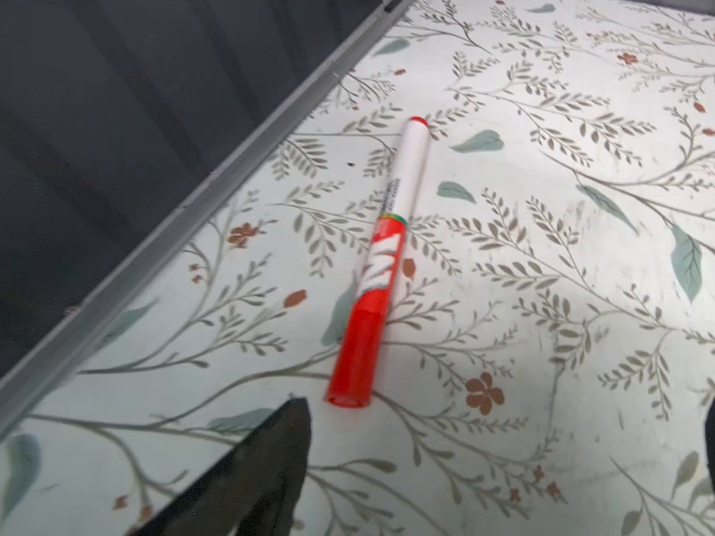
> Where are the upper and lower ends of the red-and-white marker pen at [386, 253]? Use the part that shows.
[422, 118] and [346, 408]
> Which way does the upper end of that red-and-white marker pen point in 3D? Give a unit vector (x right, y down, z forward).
[0.24, -0.86, 0.45]
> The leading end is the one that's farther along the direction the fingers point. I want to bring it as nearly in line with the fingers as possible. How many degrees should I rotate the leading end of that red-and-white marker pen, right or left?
turn it left by 4°
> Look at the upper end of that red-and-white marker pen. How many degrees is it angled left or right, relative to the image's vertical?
right by 15°
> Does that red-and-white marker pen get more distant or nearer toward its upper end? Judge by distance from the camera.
more distant
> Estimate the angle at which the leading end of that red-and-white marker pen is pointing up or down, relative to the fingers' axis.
up by 24°
